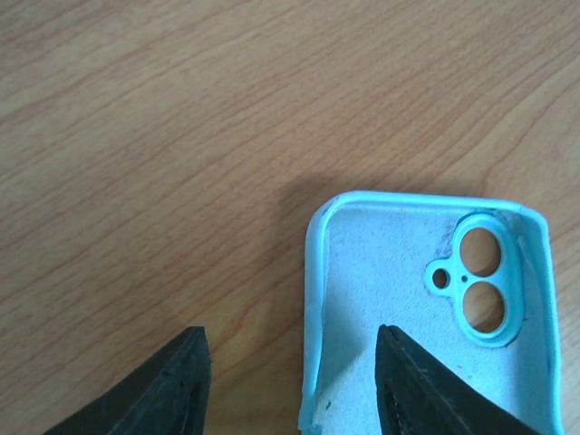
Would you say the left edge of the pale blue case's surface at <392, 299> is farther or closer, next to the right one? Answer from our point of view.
closer

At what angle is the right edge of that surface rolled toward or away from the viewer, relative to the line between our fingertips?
away by 12°

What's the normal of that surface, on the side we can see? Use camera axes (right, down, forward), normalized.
(0.19, -0.12, -0.97)

